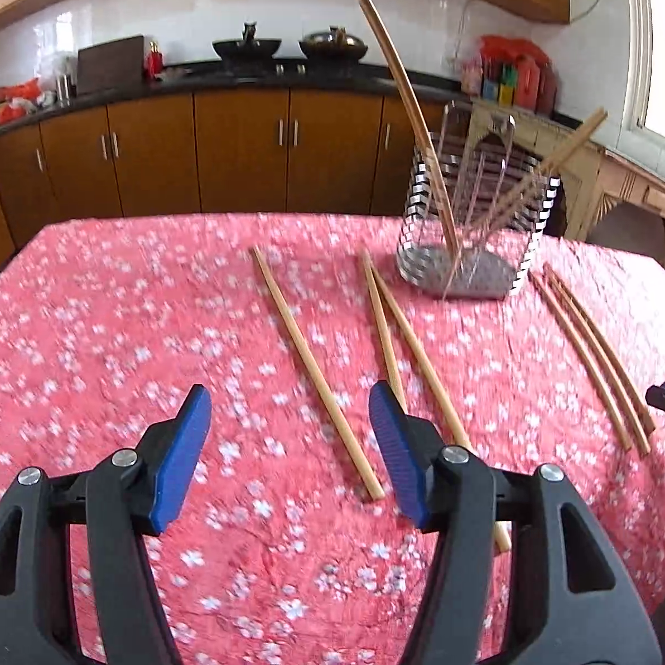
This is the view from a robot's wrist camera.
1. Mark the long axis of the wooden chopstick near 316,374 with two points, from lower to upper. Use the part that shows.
379,499 and 253,248
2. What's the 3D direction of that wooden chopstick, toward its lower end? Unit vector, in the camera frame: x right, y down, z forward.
x=0.40, y=0.66, z=-0.64
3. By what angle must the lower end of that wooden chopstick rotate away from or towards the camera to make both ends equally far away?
Turn it away from the camera by 42°
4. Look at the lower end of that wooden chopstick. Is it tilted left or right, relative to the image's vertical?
Right
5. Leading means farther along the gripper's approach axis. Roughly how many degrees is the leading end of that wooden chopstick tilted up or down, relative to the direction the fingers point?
Up by 23°
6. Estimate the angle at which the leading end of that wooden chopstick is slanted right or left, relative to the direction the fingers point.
Left by 20°
